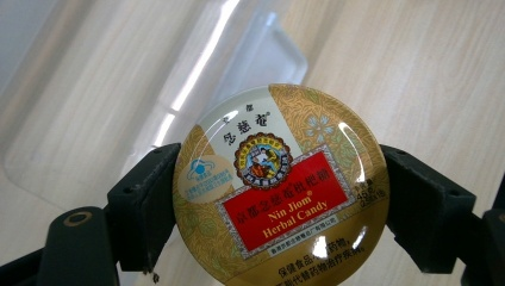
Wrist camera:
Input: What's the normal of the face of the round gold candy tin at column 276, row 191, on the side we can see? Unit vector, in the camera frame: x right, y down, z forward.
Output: [-0.03, -0.02, -1.00]
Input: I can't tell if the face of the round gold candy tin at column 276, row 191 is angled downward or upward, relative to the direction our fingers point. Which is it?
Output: upward
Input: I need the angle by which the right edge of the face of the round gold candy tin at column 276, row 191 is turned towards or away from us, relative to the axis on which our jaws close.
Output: towards us by 1 deg
